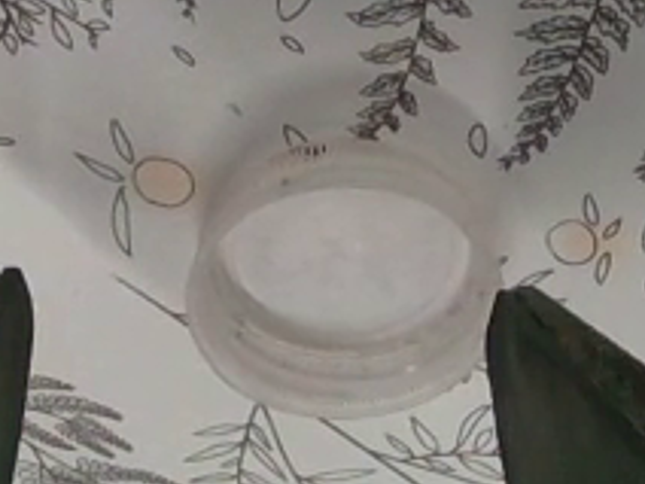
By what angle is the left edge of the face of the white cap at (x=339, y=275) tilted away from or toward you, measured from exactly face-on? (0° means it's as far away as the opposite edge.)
1° toward

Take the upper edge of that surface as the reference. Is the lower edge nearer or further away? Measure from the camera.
further away

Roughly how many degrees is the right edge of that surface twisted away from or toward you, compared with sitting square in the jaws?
1° toward

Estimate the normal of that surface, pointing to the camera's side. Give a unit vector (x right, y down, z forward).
[0.01, 0.64, -0.77]

